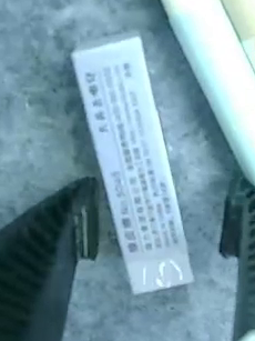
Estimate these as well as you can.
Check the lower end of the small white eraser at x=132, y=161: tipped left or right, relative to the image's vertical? Right.
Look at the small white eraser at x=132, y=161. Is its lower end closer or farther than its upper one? Farther.
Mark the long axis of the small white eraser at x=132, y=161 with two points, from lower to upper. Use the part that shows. x=162, y=290 and x=104, y=40
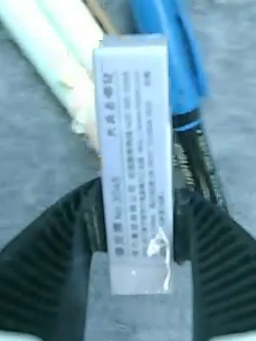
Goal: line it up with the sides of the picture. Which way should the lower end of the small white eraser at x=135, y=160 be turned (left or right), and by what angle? Turn it 3° left.
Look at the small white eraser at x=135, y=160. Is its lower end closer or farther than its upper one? Farther.
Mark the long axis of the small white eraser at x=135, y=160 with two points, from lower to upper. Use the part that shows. x=142, y=294 and x=128, y=35
